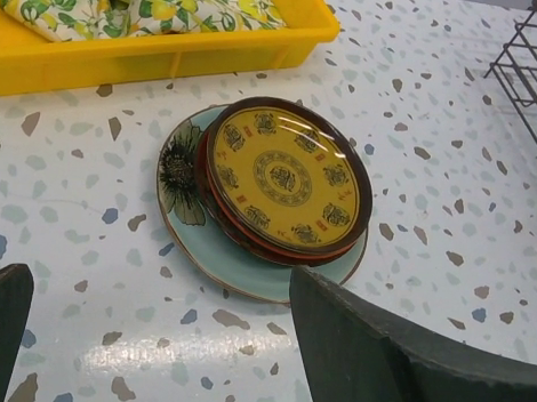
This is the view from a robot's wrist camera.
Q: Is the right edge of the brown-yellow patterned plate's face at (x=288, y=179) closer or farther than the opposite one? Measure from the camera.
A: Farther
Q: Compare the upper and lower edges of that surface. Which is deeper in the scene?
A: Upper
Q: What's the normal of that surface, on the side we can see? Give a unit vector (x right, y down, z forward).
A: (0.45, -0.48, -0.75)
